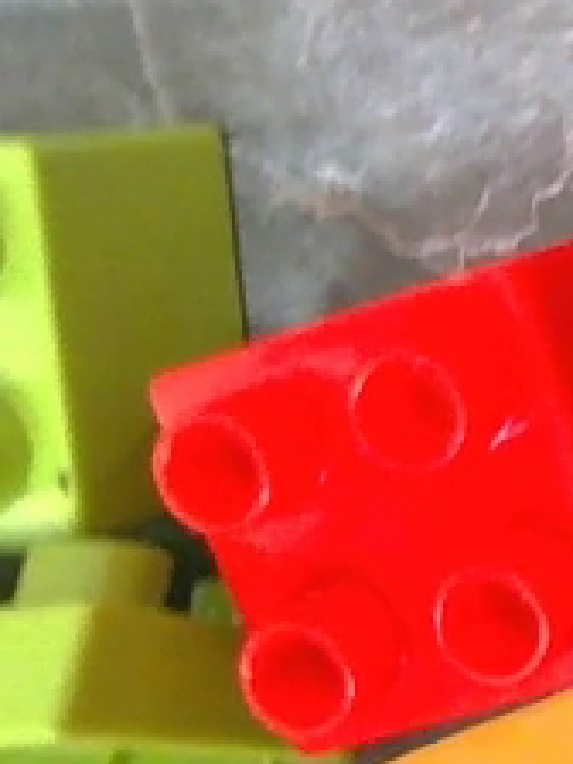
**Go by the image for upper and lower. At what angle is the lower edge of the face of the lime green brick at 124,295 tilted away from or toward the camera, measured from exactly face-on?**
0 degrees

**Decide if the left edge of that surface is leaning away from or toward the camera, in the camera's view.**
Toward the camera

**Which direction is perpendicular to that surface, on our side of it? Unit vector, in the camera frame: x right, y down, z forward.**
x=0.75, y=0.02, z=-0.67

